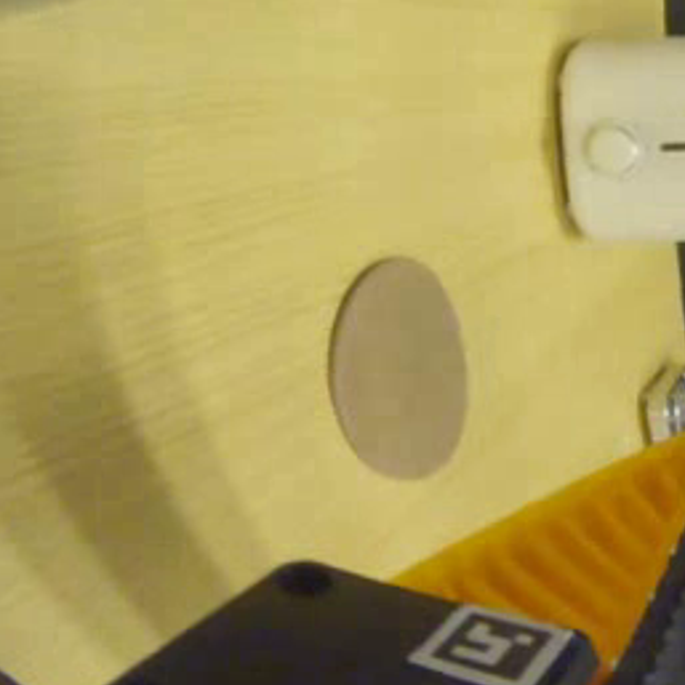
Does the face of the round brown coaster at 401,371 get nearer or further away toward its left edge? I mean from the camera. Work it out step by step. Normal (right, down, forward): (0.76, 0.03, -0.65)
Result: nearer
